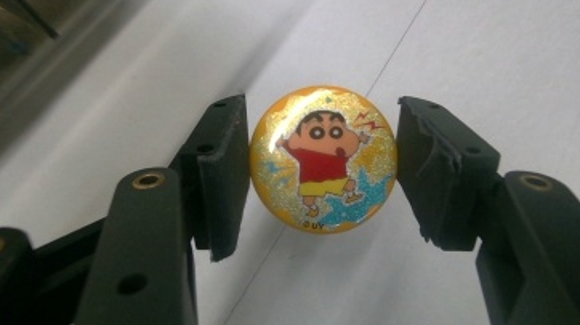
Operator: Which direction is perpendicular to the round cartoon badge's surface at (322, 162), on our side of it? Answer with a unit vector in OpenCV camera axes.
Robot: (0.00, -0.08, -1.00)
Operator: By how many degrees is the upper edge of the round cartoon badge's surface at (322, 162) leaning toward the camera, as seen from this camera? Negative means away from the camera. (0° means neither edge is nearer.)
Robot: -4
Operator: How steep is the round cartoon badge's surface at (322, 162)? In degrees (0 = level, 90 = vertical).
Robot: 12 degrees
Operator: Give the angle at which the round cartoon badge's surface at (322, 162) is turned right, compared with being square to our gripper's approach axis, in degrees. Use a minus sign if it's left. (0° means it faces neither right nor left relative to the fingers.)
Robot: 2
